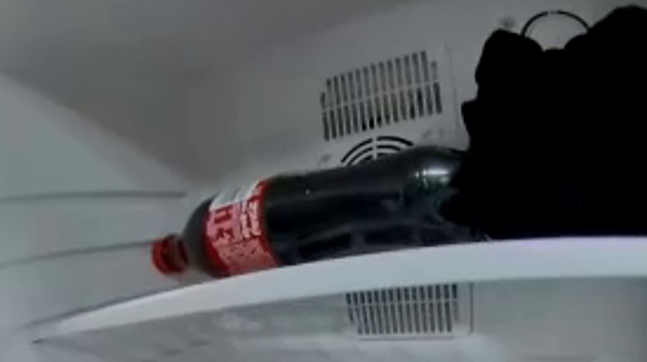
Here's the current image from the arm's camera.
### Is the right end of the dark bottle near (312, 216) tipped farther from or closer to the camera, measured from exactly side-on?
closer to the camera

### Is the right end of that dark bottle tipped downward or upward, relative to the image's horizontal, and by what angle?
upward by 12°

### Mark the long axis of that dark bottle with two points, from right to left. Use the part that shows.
(470, 193) and (152, 258)

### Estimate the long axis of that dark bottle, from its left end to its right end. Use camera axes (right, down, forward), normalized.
x=0.90, y=-0.20, z=-0.40

